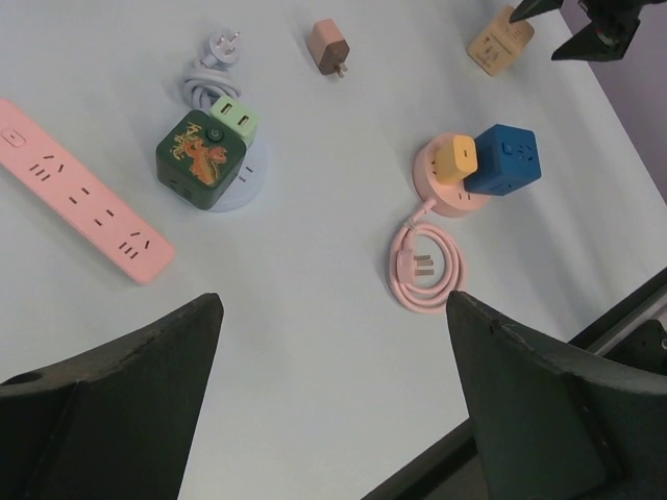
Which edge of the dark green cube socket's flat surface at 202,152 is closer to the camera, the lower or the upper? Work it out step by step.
Normal (right, down, forward): [0.36, -0.23, -0.90]
Result: lower

